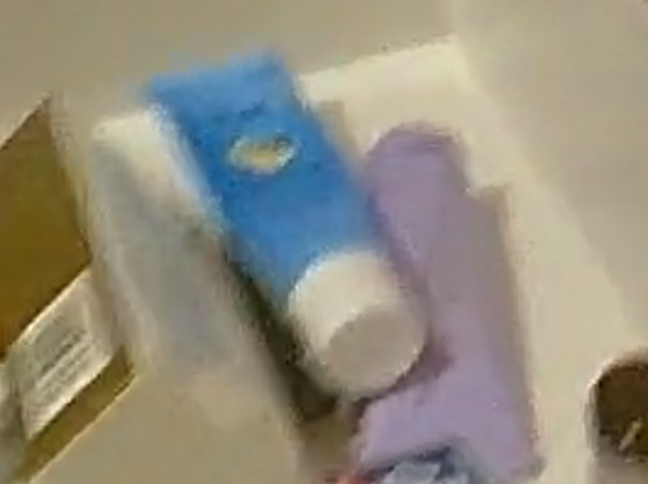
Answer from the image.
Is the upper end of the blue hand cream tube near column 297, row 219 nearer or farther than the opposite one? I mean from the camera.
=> Farther.
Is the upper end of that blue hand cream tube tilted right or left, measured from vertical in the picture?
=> Left.
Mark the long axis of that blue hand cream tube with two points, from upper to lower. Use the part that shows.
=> column 205, row 50 and column 385, row 390
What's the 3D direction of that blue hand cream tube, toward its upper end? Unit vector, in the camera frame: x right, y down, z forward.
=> x=-0.28, y=-0.52, z=0.80
